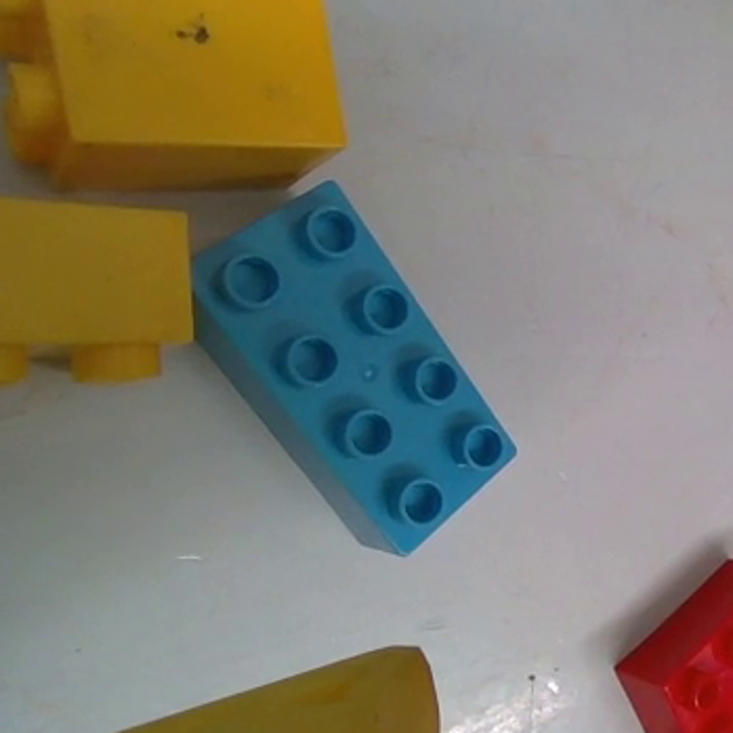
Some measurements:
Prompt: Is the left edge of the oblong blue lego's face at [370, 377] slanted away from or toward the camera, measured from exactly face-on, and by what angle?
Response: toward the camera by 21 degrees

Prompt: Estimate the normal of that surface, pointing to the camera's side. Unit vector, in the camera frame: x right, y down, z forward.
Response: [0.36, -0.04, -0.93]

